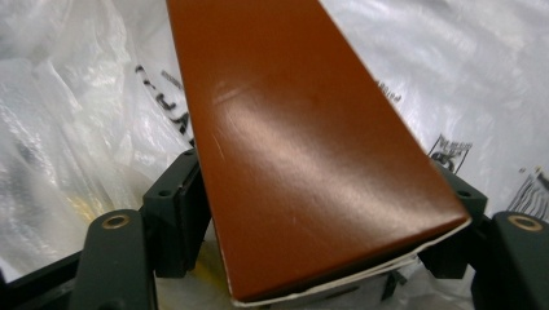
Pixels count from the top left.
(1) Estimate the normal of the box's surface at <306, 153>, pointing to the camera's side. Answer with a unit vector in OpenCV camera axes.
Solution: [-0.09, -0.41, -0.91]
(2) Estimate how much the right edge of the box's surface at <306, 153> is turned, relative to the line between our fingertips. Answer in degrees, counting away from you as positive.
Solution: -6
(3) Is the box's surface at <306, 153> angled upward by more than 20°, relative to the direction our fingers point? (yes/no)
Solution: Yes
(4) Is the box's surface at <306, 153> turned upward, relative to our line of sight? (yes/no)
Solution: Yes
